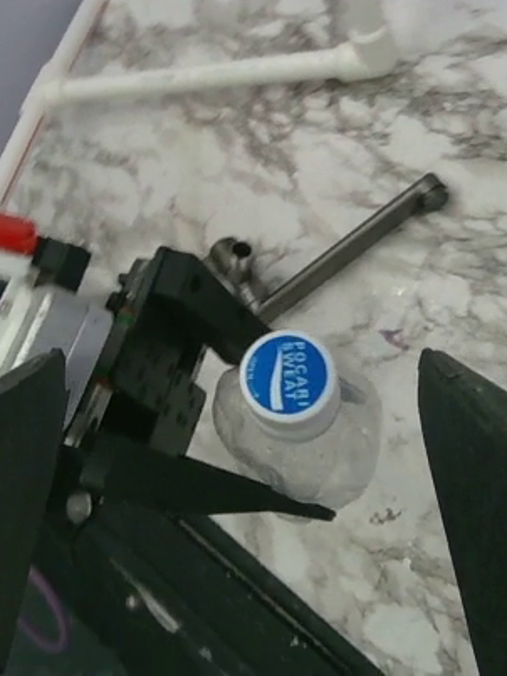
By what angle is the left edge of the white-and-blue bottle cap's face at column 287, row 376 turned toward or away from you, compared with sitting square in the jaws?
away by 7 degrees
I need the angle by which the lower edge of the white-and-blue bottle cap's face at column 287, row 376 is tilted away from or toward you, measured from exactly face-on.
toward by 12 degrees
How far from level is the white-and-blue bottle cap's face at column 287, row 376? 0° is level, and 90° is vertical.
21 degrees
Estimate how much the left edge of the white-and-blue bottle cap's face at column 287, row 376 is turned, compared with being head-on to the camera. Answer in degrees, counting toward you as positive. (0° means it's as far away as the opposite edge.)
-6
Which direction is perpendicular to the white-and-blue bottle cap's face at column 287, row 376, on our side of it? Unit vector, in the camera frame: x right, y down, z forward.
x=-0.15, y=-0.27, z=-0.95
